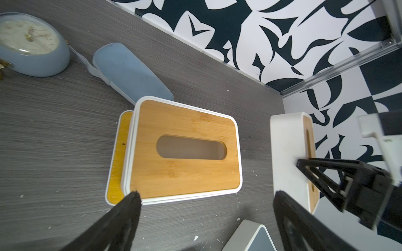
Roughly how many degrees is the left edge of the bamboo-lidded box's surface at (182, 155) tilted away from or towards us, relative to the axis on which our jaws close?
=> 33 degrees towards us
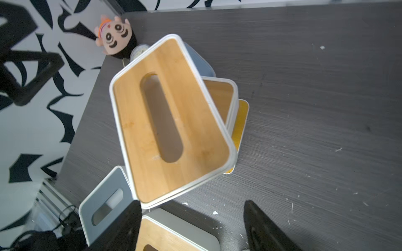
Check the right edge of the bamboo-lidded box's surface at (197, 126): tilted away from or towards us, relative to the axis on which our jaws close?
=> towards us
